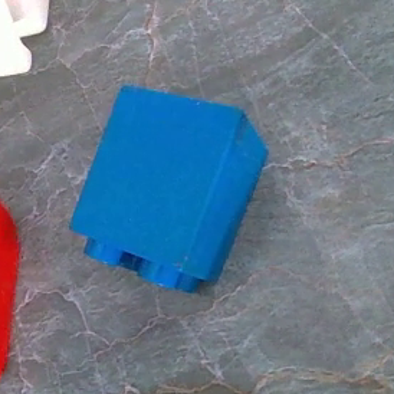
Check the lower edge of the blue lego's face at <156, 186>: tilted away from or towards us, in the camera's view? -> Towards us
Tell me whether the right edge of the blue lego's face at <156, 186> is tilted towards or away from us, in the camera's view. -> Towards us
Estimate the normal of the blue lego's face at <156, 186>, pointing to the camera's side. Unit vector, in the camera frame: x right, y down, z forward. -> x=-0.28, y=-0.22, z=-0.93
